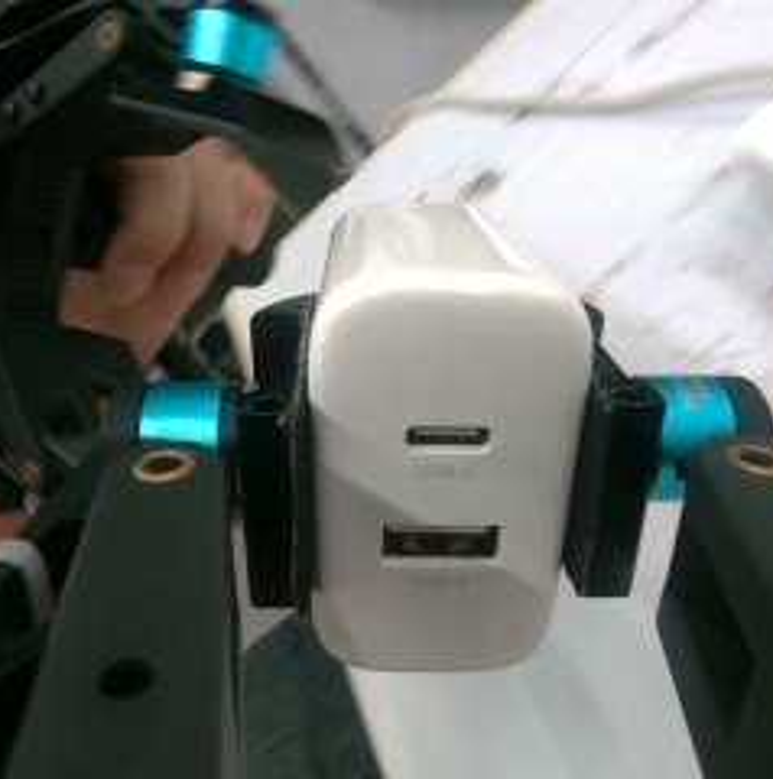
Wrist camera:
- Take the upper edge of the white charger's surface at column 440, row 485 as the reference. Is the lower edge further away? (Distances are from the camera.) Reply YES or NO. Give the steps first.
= Normal (right, down, forward): x=0.03, y=0.35, z=-0.94
Result: YES
